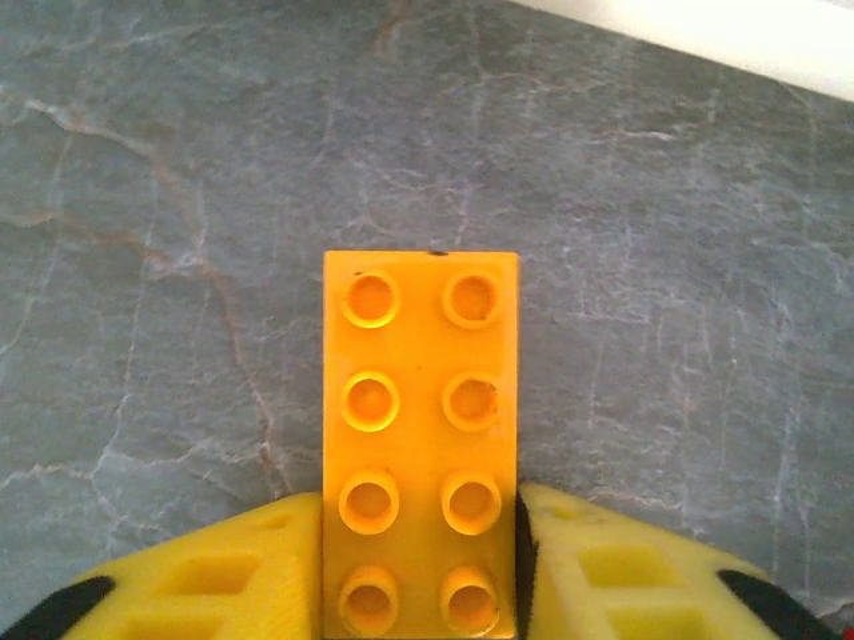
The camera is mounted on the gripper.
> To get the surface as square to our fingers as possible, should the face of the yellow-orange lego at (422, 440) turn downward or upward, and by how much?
Turn it down by 25°.
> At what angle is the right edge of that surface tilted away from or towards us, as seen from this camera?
0°.
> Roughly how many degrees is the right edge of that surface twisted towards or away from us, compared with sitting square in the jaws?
Away by 1°.
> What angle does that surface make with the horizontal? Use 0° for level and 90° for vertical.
1°.
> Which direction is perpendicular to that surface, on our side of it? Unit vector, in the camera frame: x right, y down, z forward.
[0.01, 0.01, -1.00]
